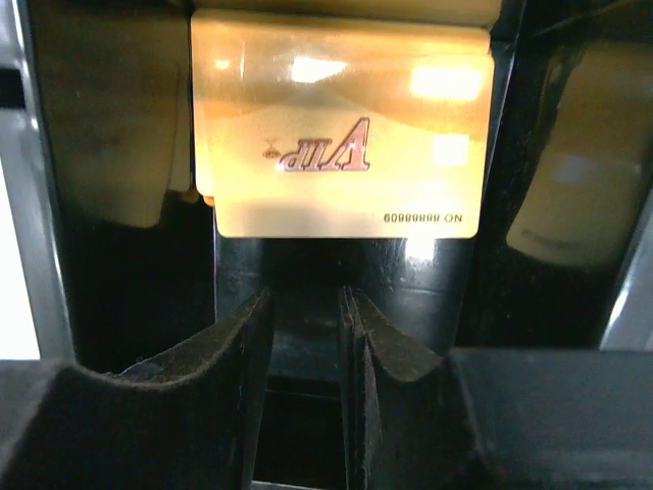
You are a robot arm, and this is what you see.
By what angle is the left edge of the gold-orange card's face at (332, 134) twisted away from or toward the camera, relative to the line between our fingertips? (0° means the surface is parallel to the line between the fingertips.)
away by 4°
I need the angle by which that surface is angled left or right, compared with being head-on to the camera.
left by 2°
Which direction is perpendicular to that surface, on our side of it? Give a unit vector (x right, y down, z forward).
[-0.05, 0.29, -0.96]
